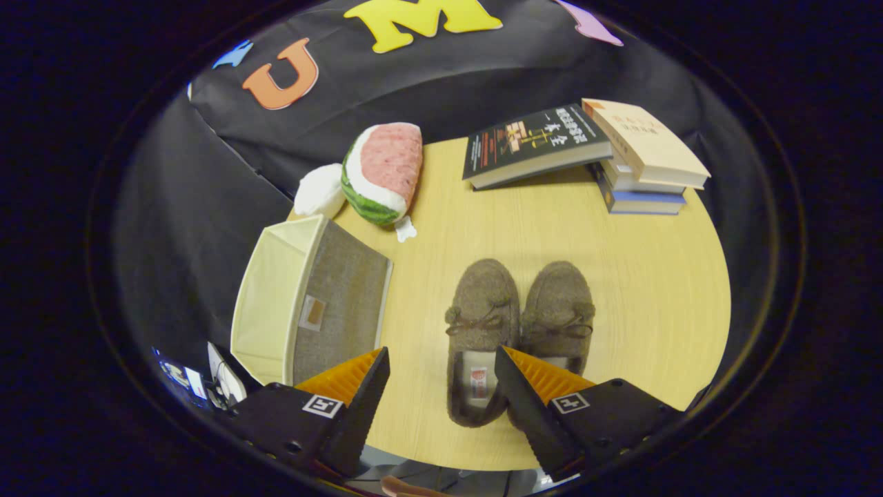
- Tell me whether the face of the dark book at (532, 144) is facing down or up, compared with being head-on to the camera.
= up
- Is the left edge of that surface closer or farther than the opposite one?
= farther
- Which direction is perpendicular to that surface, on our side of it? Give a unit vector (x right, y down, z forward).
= [-0.63, -0.40, -0.67]
